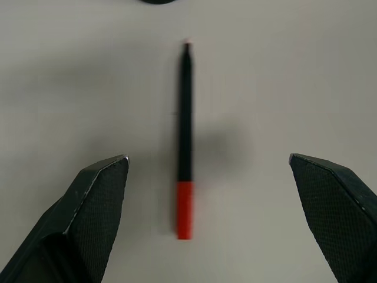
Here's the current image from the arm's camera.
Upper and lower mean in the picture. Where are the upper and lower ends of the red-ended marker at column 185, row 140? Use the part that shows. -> column 185, row 41 and column 184, row 239
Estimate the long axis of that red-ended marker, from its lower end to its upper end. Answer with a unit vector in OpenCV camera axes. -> [0.00, -0.96, 0.29]
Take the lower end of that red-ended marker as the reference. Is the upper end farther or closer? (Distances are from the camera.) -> Farther
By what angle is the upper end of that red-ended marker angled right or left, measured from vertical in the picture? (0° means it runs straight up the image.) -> 0 degrees
